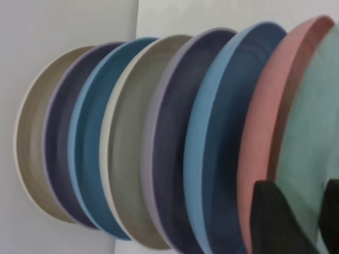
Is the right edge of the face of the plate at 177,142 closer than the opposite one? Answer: Nope
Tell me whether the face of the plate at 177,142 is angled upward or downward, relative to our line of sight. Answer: Down
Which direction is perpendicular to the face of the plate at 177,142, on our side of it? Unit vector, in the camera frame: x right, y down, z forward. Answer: (0.75, 0.08, -0.66)
